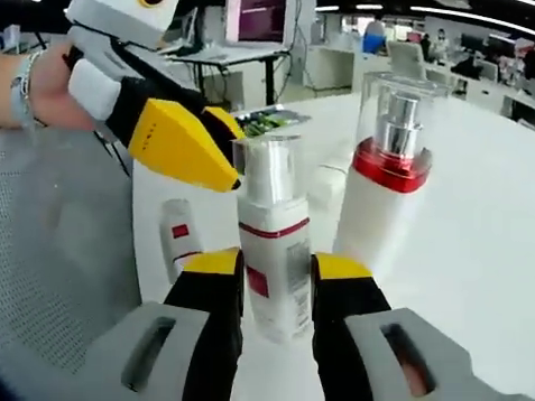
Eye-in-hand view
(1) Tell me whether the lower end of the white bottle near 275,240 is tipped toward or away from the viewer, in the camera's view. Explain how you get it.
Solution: Ends: lower 286,342; upper 266,136
Axis, upper to lower (right, down, forward): (0.09, 0.95, 0.31)
Result: Away.
